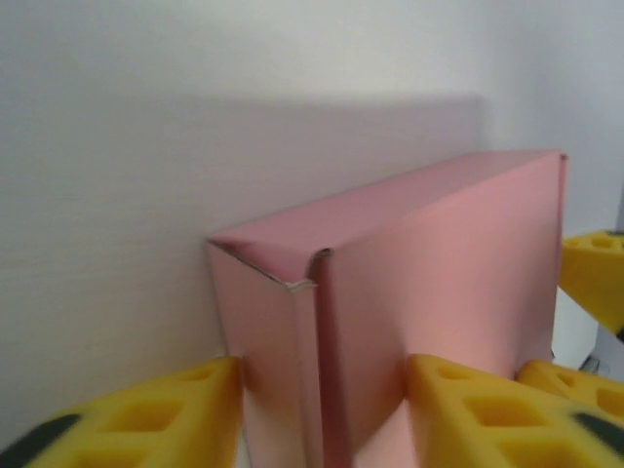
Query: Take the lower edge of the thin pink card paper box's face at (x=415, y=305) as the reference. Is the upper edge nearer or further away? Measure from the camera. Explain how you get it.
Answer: Normal (right, down, forward): [0.66, 0.11, -0.74]
Result: nearer
